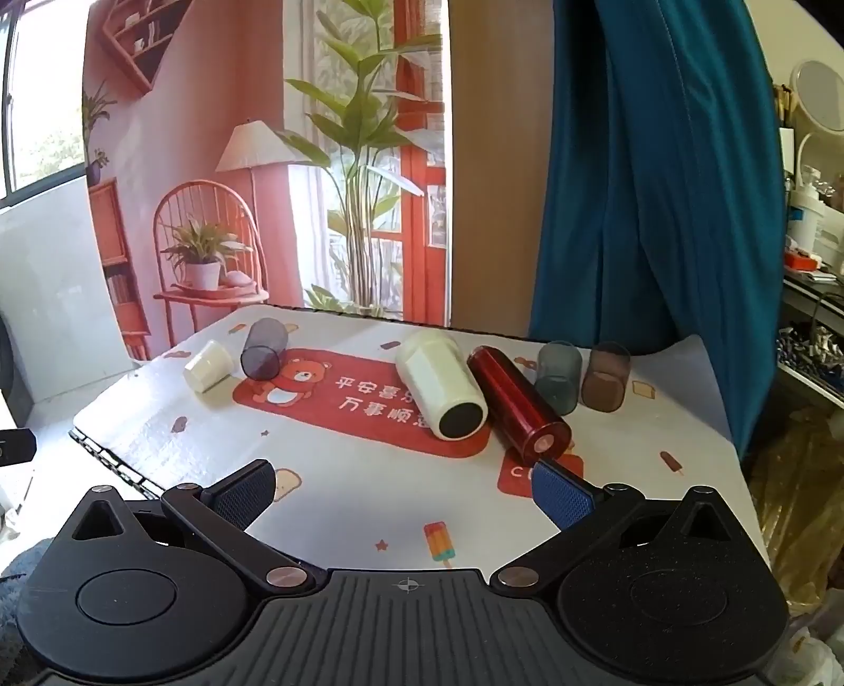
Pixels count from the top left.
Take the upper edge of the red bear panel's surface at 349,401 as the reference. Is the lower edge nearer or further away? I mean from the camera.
nearer

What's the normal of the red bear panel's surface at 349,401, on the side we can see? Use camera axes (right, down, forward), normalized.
[0.00, -0.89, -0.46]

